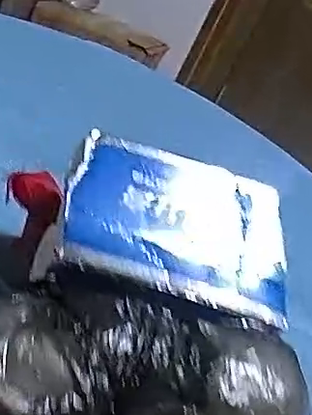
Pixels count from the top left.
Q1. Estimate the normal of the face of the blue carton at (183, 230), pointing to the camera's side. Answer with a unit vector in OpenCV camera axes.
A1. [0.41, -0.49, -0.77]

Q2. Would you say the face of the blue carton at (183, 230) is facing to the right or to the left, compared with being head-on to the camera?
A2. Right

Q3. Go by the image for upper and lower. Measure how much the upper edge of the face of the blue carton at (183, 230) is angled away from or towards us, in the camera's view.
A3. 31° away

